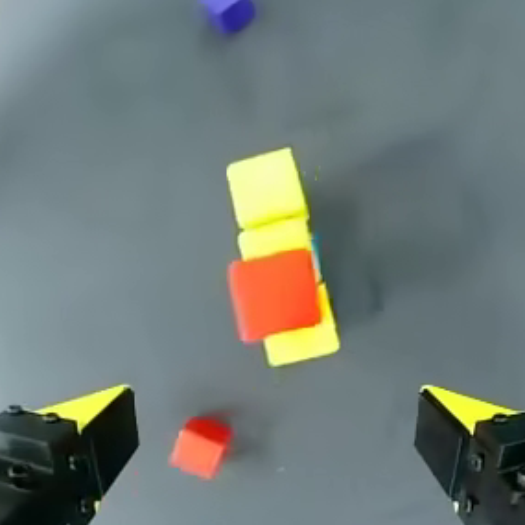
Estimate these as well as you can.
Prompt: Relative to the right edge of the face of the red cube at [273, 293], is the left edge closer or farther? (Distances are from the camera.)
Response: Farther

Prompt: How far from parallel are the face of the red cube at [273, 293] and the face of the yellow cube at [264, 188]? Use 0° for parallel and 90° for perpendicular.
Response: 3 deg

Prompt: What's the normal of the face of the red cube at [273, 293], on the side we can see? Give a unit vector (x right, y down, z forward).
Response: (-0.19, -0.04, -0.98)

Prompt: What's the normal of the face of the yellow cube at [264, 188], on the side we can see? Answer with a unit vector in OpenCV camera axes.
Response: (-0.17, 0.01, -0.99)

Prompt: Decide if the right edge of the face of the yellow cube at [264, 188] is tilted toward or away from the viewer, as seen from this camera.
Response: Toward the viewer

